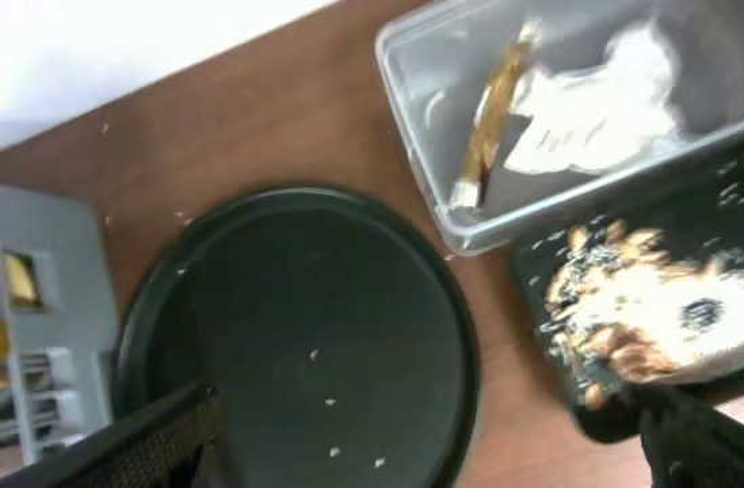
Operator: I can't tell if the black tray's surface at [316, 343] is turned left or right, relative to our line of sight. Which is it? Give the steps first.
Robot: Normal (right, down, forward): [-0.27, -0.16, -0.95]
Result: Left.
